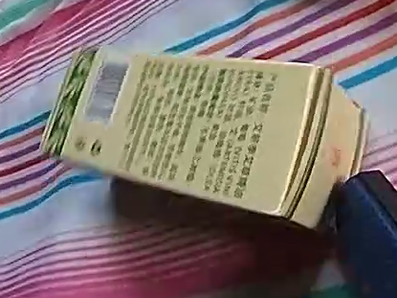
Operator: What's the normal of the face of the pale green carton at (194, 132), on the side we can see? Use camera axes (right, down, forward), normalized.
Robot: x=-0.57, y=-0.24, z=-0.79
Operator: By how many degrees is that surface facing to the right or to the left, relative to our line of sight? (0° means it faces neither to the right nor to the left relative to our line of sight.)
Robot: 36° to the left
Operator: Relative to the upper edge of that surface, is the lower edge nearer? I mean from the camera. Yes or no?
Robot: yes
